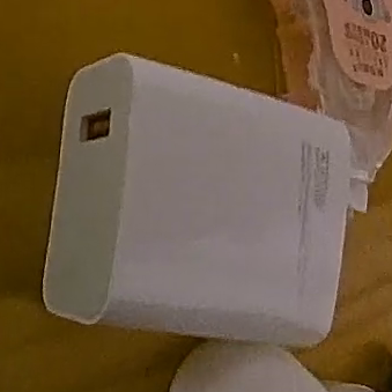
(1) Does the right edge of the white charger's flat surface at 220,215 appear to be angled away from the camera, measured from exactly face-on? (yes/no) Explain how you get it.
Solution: Normal (right, down, forward): [0.58, 0.02, -0.81]
Result: Yes.
